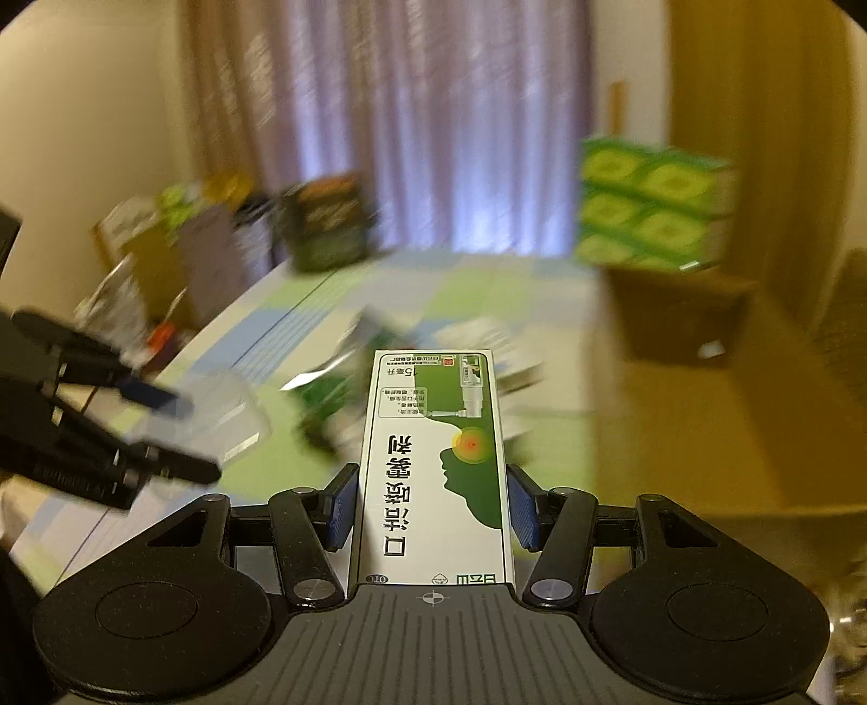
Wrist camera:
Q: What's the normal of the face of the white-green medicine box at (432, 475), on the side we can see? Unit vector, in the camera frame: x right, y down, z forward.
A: x=-0.02, y=-0.71, z=-0.70
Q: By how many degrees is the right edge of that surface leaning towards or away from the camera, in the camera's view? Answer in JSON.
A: {"direction": "towards", "degrees": 1}
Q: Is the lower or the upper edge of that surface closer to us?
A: Lower
